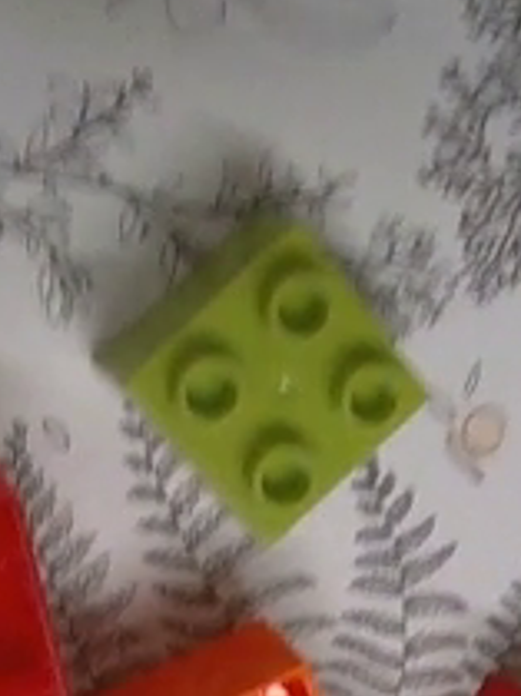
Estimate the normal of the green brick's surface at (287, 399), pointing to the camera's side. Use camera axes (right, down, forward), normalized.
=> [0.32, 0.14, -0.94]
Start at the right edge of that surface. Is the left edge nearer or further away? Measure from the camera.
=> nearer
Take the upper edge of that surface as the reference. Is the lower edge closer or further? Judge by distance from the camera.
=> further
